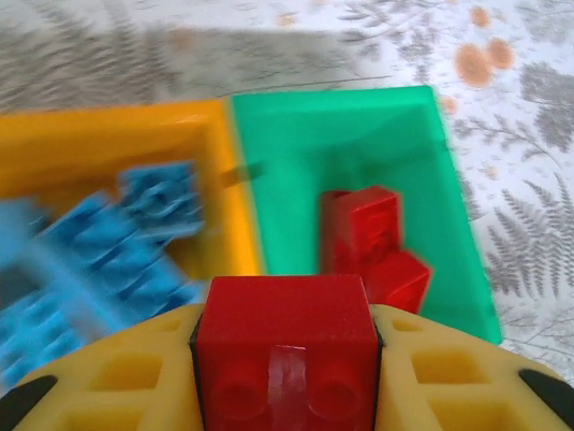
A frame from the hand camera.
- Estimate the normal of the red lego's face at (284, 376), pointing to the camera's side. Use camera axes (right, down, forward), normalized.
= [-0.03, 0.26, -0.97]
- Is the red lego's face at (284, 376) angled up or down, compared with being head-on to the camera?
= Down.
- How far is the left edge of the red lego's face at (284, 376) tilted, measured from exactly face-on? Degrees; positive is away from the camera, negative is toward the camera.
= 3
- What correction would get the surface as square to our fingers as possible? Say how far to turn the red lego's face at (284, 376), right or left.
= Turn it 3 deg right.
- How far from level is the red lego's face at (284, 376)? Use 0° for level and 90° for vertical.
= 33 deg.
